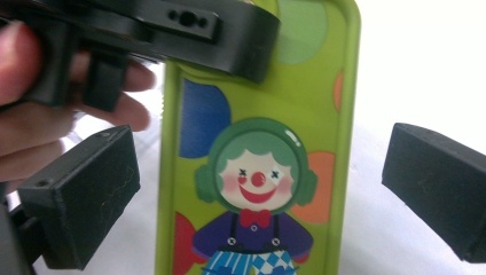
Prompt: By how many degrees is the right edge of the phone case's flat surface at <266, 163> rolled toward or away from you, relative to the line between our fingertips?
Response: 5° away

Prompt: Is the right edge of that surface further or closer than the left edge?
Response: further

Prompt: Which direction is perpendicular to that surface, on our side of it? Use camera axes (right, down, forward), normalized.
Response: x=0.09, y=0.05, z=-0.99

